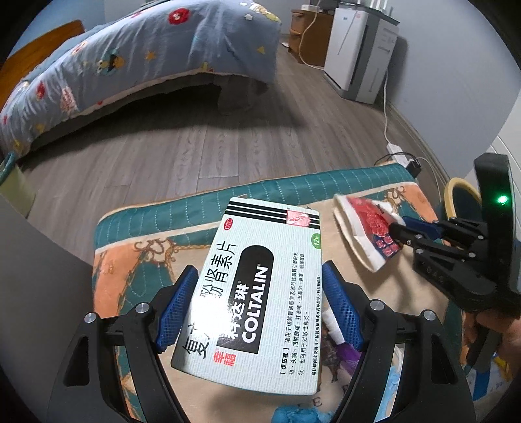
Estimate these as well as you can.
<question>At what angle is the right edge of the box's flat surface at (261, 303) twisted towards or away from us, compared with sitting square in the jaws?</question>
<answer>away by 3 degrees</answer>
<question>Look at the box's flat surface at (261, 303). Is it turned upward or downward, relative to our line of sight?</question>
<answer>up</answer>
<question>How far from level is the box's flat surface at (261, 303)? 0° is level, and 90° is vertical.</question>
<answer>18 degrees</answer>
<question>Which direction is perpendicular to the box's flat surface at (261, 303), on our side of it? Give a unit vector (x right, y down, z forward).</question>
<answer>[0.07, -0.75, -0.65]</answer>
